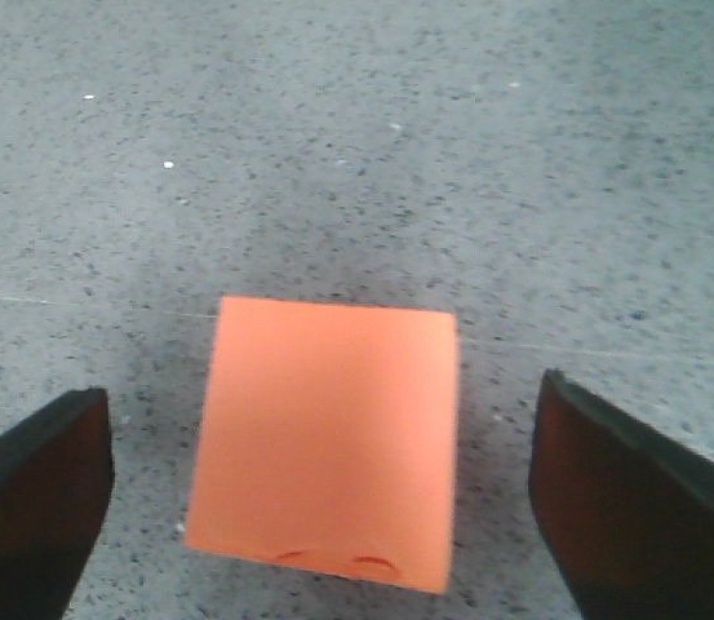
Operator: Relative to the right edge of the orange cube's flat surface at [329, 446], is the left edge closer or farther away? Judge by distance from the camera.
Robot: Farther away.
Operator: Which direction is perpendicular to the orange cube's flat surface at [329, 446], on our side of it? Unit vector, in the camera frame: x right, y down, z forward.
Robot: [-0.16, -0.27, -0.95]
